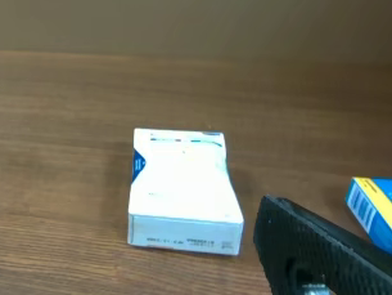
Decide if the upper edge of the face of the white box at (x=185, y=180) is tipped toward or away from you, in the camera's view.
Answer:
Away.
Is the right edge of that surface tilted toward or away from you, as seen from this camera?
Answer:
Away.
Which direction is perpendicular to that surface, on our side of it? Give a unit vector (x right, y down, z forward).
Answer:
[0.13, -0.77, -0.63]
